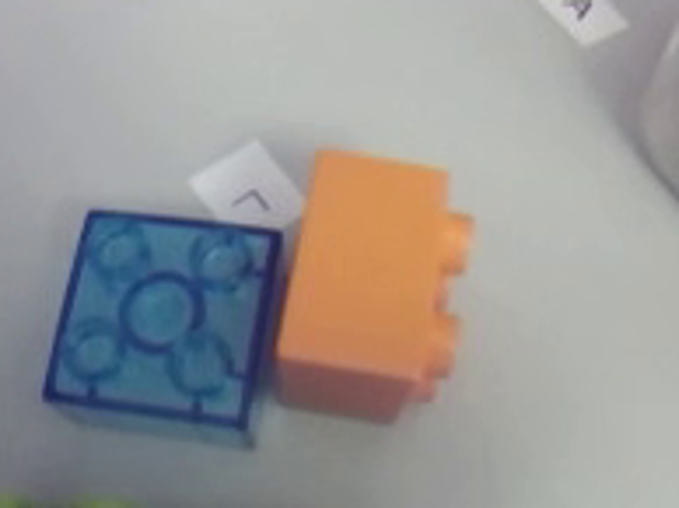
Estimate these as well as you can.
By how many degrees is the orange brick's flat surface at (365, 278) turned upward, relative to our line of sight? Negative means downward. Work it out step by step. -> Normal (right, down, forward): x=0.06, y=-0.37, z=-0.93
Result: 20
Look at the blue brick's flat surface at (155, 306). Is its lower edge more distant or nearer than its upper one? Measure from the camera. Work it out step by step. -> Normal (right, down, forward): x=0.06, y=-0.37, z=-0.93
Result: nearer
